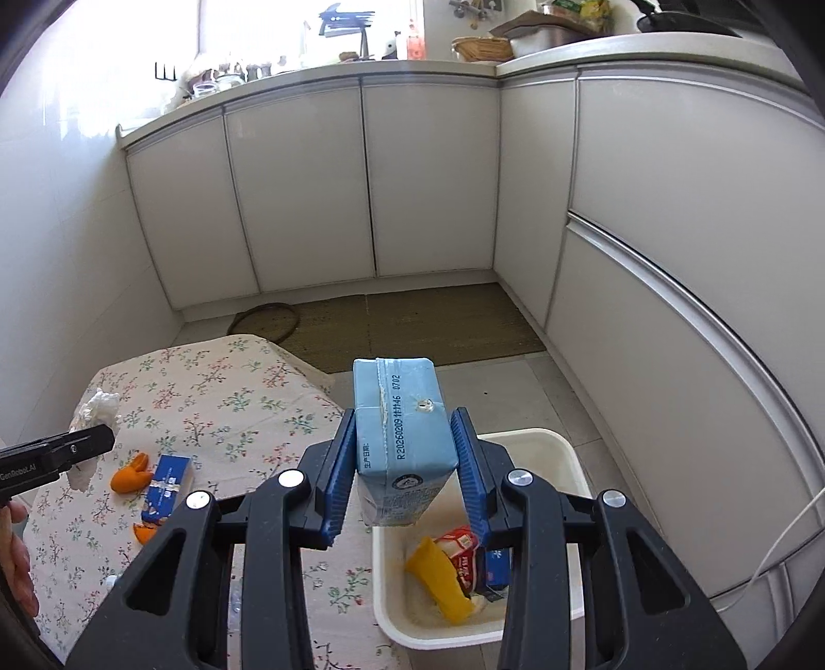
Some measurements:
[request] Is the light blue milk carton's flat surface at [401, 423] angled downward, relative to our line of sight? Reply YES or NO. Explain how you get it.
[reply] Normal (right, down, forward): x=0.12, y=-0.70, z=-0.70
Result: NO
